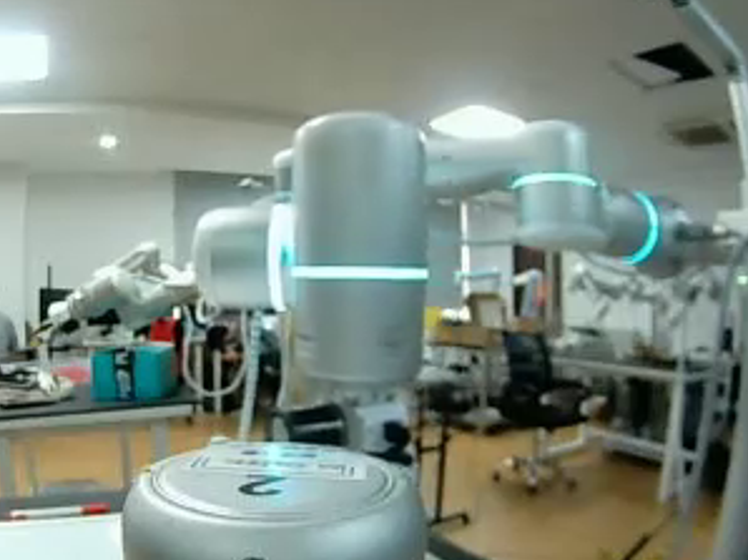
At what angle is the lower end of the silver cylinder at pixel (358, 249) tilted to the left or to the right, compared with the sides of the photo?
right by 2°
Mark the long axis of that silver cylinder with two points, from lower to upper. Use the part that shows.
(361, 385) and (352, 114)
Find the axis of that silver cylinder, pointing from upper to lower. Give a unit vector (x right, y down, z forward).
[0.02, 1.00, 0.02]
